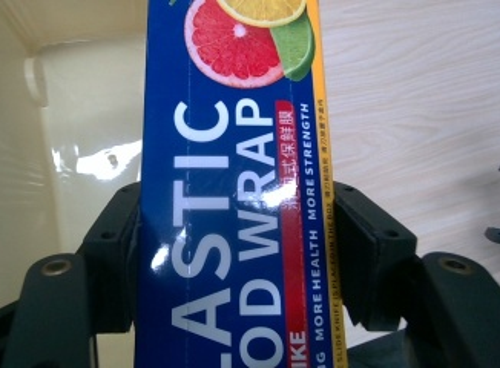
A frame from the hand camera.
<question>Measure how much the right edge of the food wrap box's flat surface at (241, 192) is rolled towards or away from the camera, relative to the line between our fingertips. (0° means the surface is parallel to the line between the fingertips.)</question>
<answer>Away by 1 deg.</answer>
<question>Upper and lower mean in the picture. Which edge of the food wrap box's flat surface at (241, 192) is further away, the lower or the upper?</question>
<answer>Upper.</answer>
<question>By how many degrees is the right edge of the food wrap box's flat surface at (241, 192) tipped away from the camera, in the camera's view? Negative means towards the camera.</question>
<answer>8</answer>
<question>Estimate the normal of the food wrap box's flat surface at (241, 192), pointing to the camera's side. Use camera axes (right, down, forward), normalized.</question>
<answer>x=0.16, y=-0.20, z=-0.97</answer>
